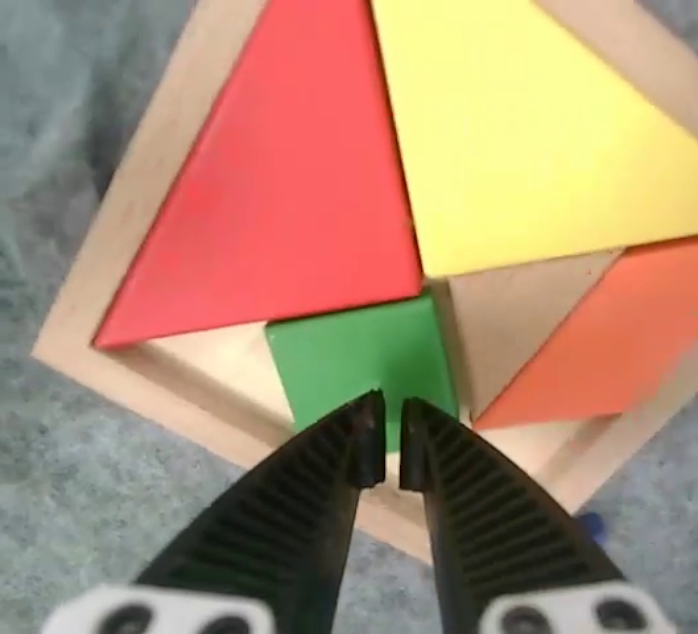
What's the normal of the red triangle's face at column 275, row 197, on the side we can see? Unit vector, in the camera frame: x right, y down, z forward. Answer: [-0.16, 0.40, -0.90]
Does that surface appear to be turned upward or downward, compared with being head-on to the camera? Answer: Down
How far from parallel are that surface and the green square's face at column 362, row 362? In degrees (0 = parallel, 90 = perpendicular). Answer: 5 degrees
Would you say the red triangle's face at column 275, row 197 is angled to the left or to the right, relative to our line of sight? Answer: Left
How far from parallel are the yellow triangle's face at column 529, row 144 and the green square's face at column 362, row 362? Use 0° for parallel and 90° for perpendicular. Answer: 7 degrees
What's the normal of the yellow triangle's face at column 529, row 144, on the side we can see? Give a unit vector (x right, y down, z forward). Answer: [-0.11, 0.38, -0.92]
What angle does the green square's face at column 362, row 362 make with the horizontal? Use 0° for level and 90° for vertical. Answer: 4 degrees
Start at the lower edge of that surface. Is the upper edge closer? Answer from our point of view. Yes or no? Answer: Yes
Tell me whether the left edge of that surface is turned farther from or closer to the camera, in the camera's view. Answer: Farther
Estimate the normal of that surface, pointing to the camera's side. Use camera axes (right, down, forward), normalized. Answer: [-0.15, 0.48, -0.87]
